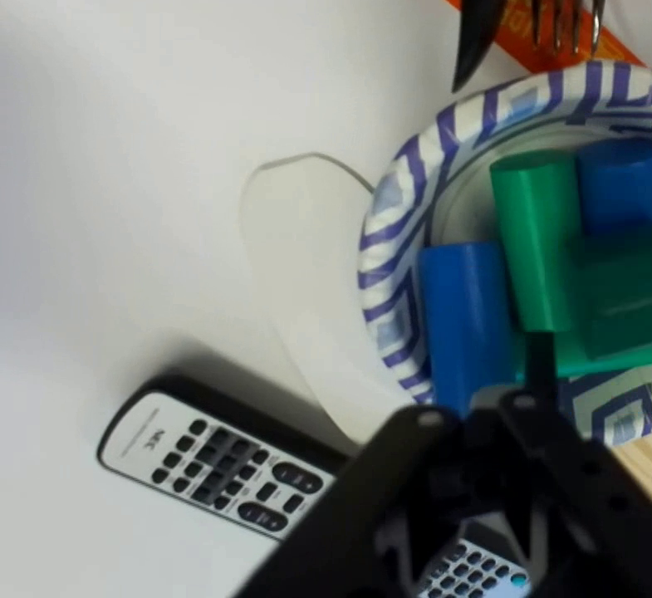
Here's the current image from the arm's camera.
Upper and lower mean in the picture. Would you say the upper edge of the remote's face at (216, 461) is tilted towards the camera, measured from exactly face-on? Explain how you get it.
Normal (right, down, forward): x=-0.14, y=0.47, z=-0.87
Result: Yep.
